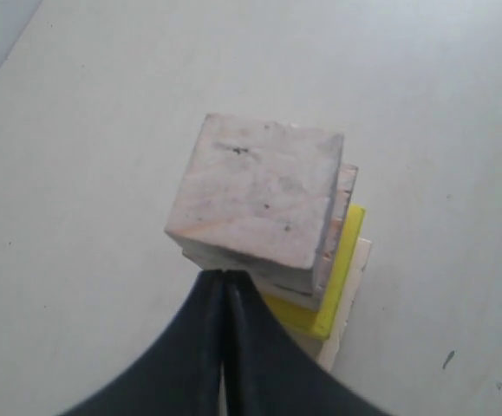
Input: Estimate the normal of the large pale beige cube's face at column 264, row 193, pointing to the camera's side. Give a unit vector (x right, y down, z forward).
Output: [-0.13, -0.32, -0.94]
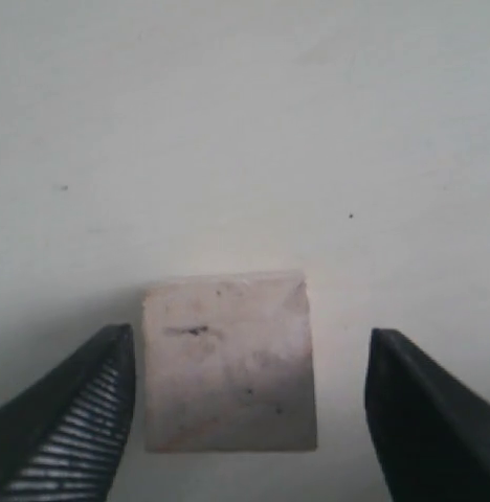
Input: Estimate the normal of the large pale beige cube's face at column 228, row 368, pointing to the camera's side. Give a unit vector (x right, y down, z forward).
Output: [-0.10, -0.01, -0.99]
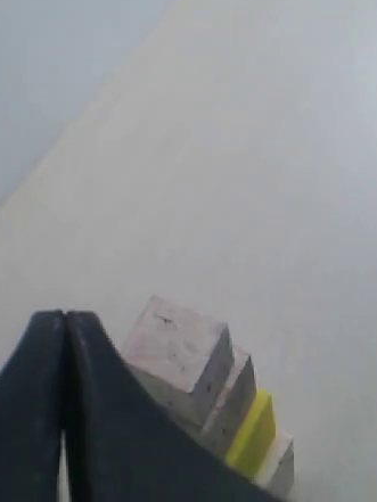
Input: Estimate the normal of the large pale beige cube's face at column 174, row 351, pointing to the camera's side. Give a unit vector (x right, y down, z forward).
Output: [-0.14, -0.52, -0.84]
